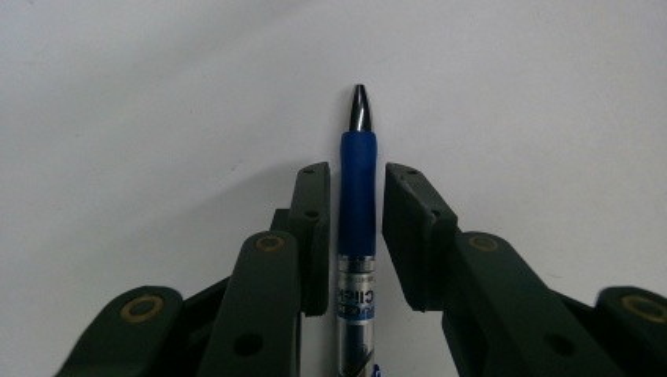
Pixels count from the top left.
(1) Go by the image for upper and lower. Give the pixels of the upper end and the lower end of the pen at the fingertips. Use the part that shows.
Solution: column 360, row 85 and column 353, row 376
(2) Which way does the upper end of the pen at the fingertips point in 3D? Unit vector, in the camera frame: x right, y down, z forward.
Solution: (0.03, -1.00, 0.06)
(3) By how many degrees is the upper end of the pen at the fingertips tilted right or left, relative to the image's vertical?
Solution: 1° right
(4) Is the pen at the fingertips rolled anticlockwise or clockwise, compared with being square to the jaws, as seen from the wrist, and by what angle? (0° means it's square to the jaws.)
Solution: 2° clockwise
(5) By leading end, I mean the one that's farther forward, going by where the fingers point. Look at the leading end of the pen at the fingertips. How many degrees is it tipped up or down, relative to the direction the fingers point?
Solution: 69° up
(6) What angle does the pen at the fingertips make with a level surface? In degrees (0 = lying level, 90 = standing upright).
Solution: 1°
